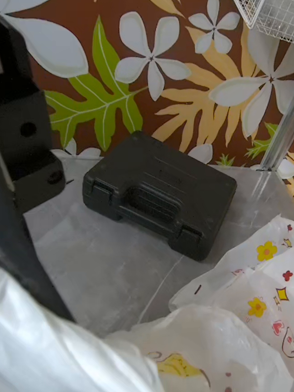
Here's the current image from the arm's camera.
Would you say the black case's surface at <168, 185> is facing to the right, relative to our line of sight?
Yes
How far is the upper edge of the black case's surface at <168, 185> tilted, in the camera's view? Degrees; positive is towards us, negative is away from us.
-50
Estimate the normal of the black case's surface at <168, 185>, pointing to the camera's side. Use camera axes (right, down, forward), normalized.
(0.17, -0.73, -0.66)
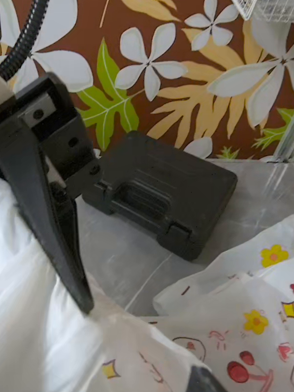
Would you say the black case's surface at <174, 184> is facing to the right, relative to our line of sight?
Yes
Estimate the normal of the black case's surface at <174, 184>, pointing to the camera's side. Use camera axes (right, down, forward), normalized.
(0.17, -0.72, -0.67)
